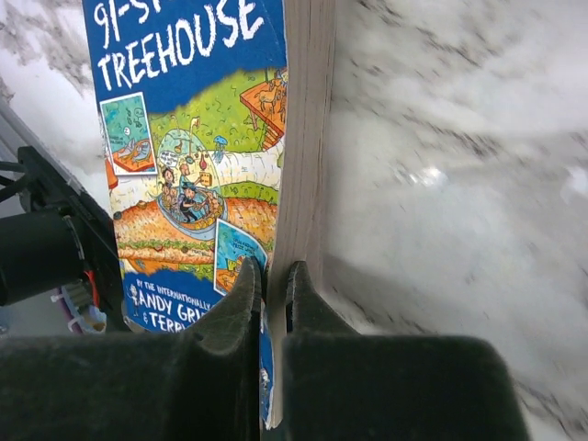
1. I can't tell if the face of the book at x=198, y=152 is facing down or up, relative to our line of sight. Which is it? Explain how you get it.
Normal (right, down, forward): (-0.58, 0.25, -0.77)
Result: down
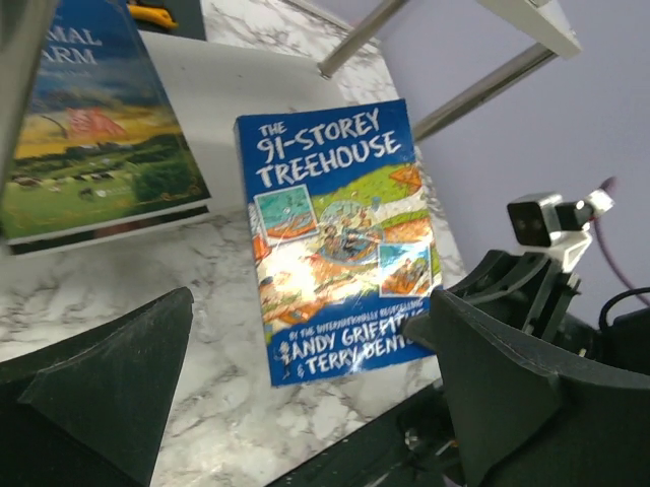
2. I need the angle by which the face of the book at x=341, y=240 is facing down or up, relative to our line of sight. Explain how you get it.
Normal (right, down, forward): (0.09, -0.22, -0.97)
Result: 13° up
